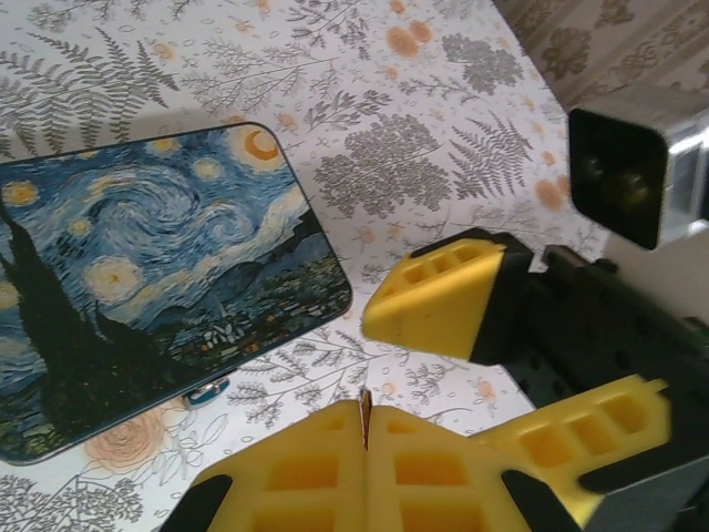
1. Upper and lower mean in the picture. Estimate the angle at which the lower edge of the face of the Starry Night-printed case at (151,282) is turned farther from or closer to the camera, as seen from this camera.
Closer by 17°.
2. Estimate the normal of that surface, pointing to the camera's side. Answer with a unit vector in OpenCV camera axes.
[0.43, -0.33, -0.84]
